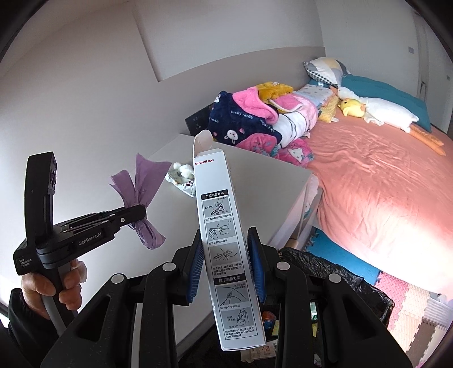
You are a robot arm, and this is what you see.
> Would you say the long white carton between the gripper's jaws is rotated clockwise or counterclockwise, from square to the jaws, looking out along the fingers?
counterclockwise
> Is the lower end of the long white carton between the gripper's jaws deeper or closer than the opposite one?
closer
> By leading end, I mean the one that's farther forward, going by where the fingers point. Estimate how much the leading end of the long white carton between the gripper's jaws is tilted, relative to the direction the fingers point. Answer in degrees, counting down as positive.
-45
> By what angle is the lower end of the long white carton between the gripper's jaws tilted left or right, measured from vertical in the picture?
right by 11°
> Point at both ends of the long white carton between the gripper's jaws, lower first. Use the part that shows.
(246, 349) and (203, 130)
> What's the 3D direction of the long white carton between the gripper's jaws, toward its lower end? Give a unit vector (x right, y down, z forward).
(0.19, 0.84, -0.52)
